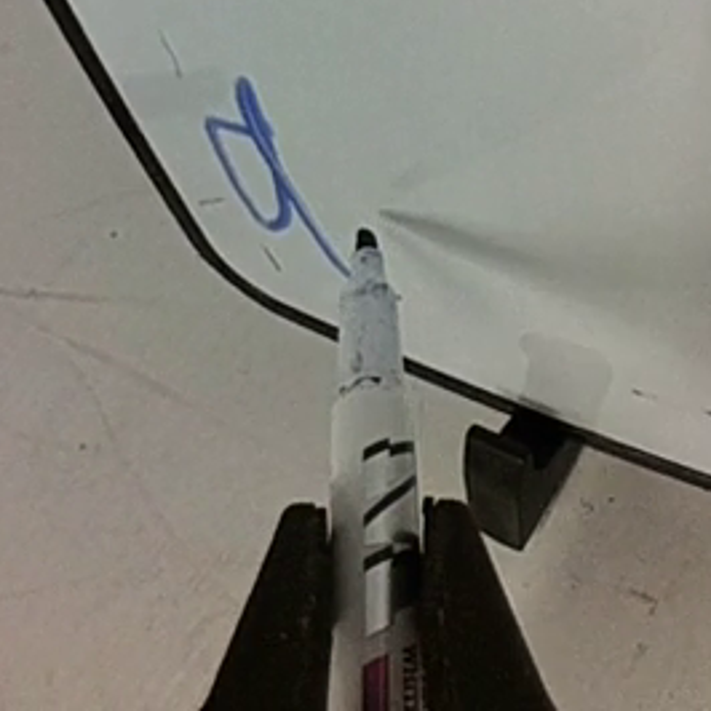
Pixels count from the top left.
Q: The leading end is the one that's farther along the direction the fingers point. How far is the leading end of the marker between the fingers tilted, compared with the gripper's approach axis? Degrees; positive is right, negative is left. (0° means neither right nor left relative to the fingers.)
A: -1
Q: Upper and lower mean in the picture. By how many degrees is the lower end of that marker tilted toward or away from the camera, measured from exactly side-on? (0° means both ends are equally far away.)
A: 42° toward
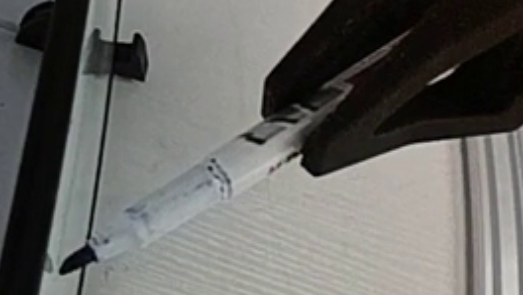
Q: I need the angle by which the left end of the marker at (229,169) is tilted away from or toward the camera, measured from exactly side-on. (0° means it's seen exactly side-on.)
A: 21° toward
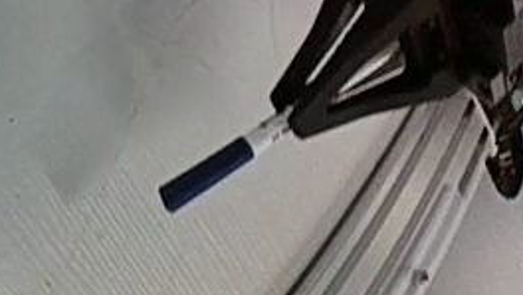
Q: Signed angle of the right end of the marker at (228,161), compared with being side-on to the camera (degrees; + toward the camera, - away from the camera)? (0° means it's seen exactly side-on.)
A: -6
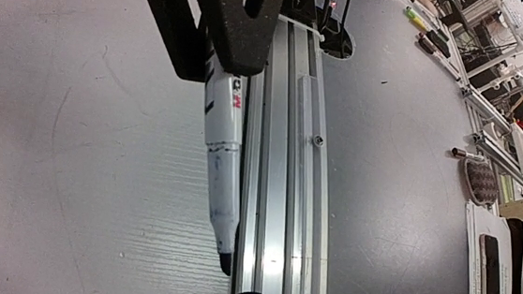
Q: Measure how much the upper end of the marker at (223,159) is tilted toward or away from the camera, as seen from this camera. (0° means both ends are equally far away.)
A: 1° away
